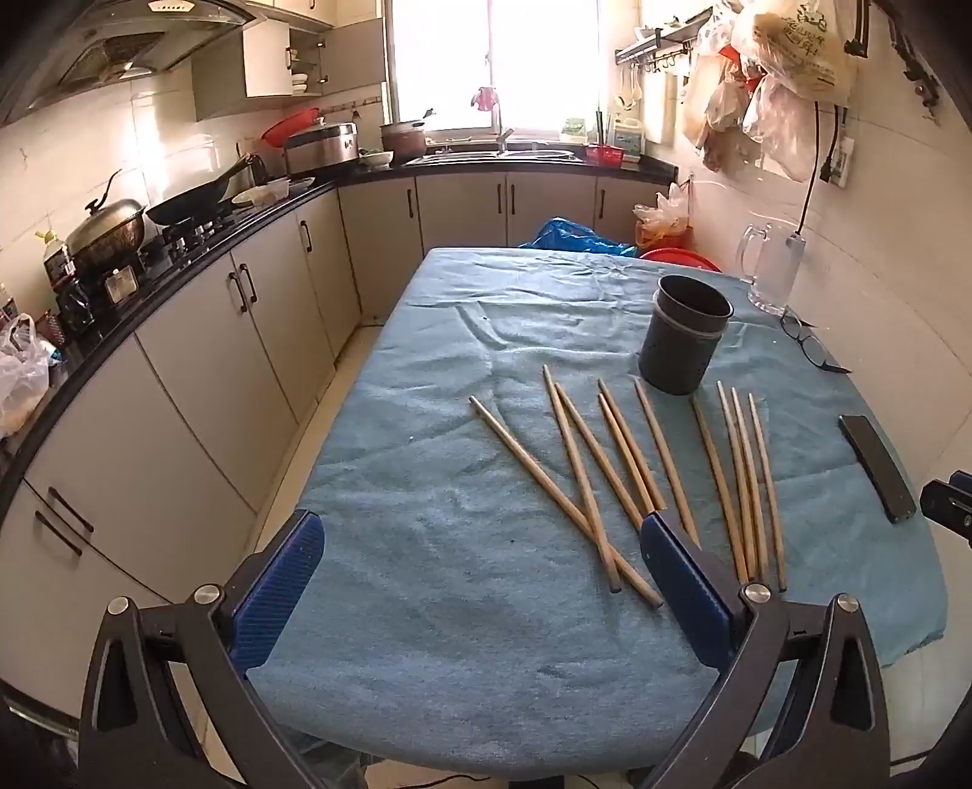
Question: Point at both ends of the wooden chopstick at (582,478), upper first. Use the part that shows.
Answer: (542,365) and (616,592)

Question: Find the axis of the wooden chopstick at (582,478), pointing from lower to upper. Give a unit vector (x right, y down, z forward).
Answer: (-0.10, -0.64, 0.76)

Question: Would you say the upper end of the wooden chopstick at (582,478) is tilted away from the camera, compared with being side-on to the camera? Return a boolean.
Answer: true

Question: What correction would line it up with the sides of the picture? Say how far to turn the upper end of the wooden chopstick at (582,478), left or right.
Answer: turn it right by 18 deg

